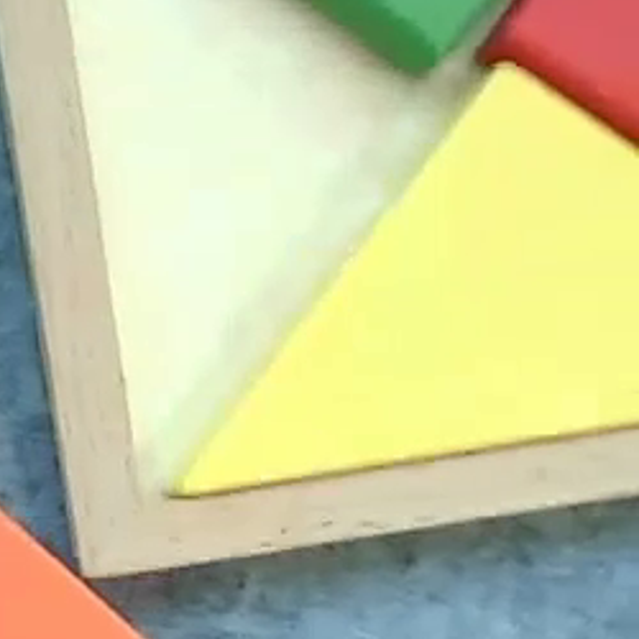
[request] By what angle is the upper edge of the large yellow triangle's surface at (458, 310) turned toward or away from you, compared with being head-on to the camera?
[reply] 7 degrees away from me
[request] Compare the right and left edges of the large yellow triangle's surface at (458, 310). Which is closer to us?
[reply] the left edge
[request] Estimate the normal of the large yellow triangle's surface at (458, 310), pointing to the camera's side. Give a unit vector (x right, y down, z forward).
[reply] (0.25, -0.11, -0.96)
